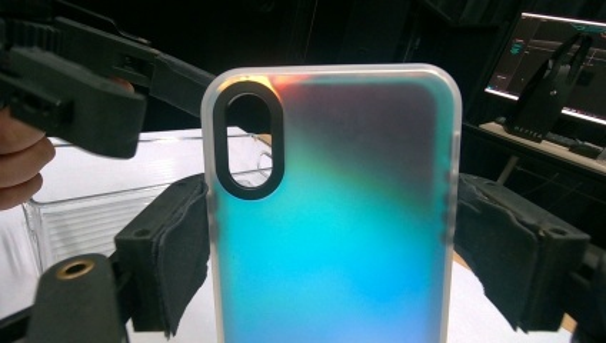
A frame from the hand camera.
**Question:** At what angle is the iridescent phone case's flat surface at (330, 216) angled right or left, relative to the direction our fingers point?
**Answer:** 3° left

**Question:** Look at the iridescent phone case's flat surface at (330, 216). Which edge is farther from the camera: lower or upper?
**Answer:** lower

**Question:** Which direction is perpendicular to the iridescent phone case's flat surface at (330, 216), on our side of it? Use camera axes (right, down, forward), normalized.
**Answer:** (-0.04, 0.16, -0.99)

